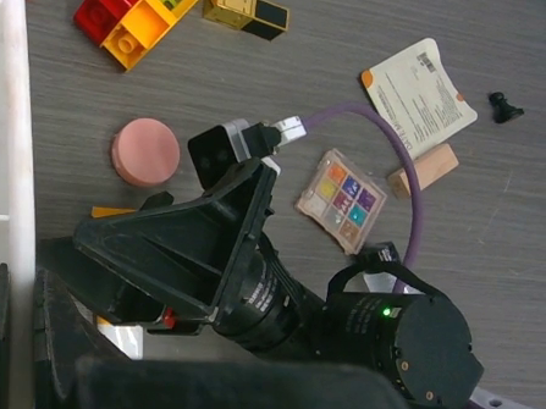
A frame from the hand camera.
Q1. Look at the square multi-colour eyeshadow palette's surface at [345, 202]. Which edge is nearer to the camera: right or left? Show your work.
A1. Normal (right, down, forward): x=0.64, y=-0.18, z=-0.75
Result: the left edge

